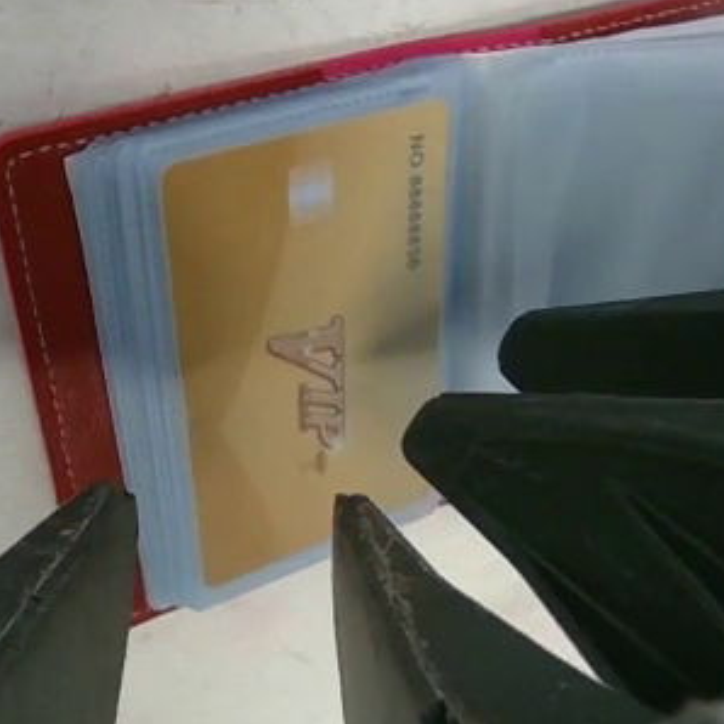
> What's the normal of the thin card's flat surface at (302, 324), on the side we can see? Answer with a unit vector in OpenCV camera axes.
(0.52, 0.44, -0.74)
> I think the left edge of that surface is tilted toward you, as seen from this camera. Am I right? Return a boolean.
True
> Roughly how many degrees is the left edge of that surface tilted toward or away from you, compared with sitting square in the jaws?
Toward by 27 deg
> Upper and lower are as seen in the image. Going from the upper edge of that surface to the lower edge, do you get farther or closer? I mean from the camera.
Farther
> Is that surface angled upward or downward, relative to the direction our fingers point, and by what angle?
Up by 20 deg
